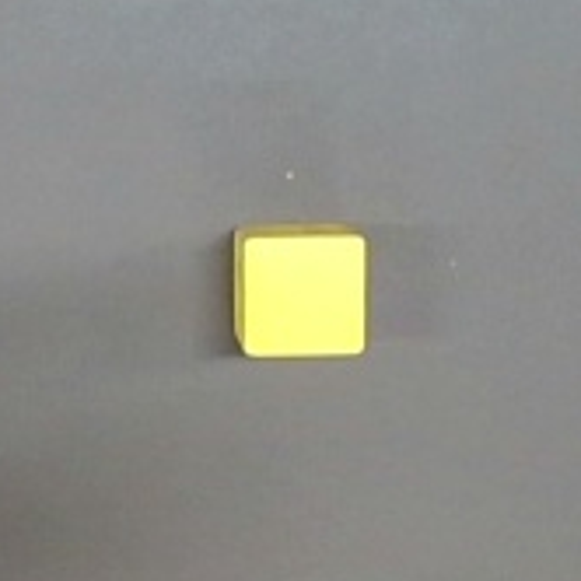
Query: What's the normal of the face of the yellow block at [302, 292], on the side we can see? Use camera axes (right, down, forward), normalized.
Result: x=0.10, y=0.11, z=-0.99
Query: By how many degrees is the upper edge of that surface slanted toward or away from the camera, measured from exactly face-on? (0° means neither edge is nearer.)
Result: Toward by 6 deg.
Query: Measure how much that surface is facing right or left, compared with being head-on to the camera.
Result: Right by 6 deg.
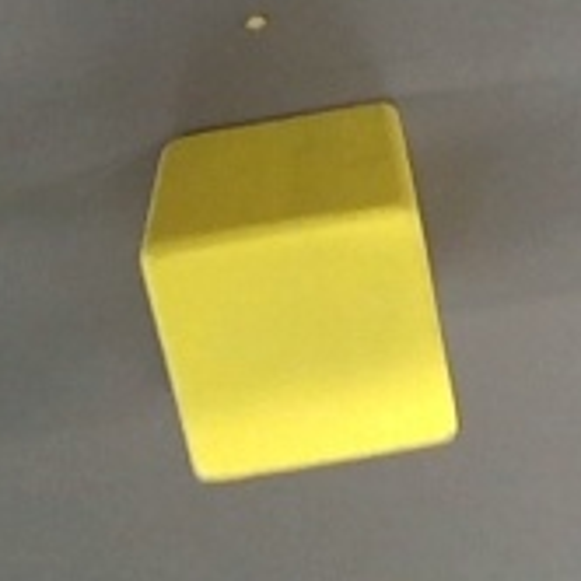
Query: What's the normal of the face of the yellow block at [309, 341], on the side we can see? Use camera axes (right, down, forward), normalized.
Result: x=-0.03, y=0.51, z=-0.86
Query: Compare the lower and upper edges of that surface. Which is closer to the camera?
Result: Upper.
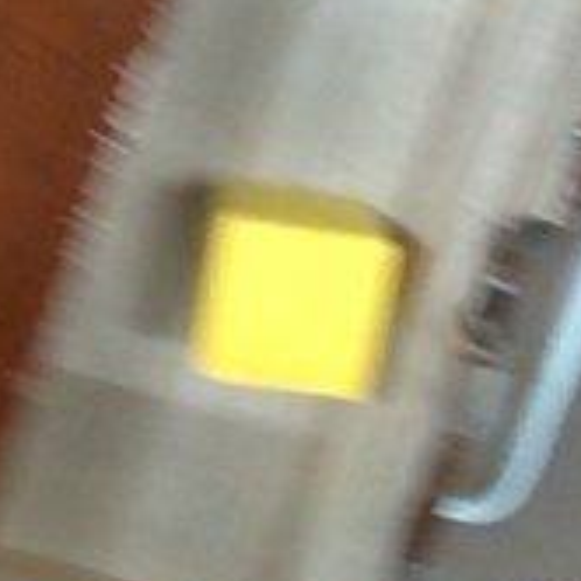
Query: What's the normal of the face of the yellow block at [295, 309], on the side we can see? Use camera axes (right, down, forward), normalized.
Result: x=0.21, y=0.23, z=-0.95
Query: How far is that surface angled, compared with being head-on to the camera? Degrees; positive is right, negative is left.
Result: 13
